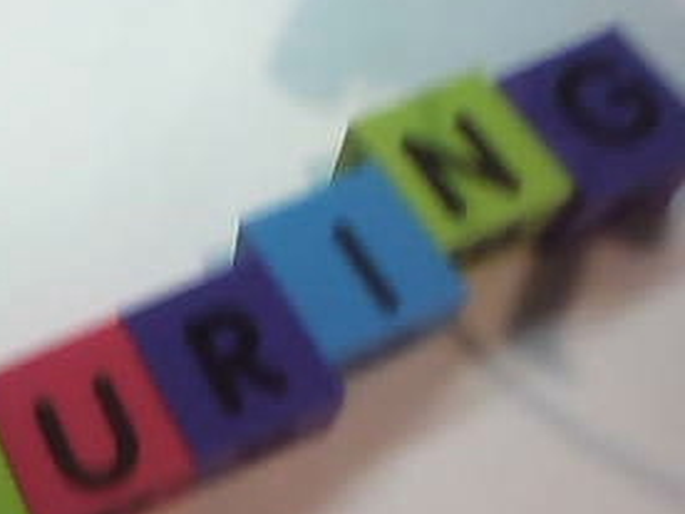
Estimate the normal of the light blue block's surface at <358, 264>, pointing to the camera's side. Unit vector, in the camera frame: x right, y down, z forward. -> (0.13, -0.34, -0.93)
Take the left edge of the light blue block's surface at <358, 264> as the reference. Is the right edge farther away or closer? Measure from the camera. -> farther away
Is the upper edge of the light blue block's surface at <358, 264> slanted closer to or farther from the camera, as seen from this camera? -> farther
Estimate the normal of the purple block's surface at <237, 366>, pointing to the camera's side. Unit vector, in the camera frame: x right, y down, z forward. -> (0.13, -0.34, -0.93)
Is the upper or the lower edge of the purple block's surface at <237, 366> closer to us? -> lower
